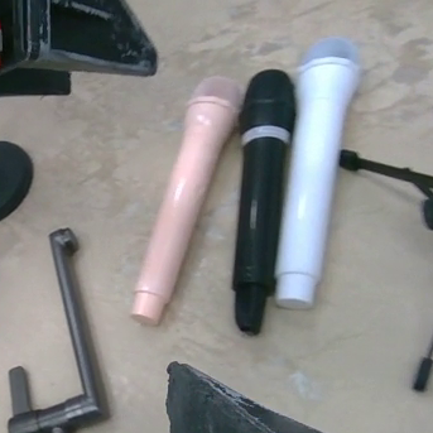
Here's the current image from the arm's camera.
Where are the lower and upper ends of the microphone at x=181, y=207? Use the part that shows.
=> x=142, y=323 and x=224, y=77
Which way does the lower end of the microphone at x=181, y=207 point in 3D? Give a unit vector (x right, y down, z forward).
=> x=-0.25, y=0.88, z=-0.41
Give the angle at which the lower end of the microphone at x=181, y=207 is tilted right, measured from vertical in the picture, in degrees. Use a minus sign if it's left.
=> -19
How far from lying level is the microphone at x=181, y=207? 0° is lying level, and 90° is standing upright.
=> 4 degrees
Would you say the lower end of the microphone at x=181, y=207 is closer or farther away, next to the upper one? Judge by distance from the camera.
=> Closer
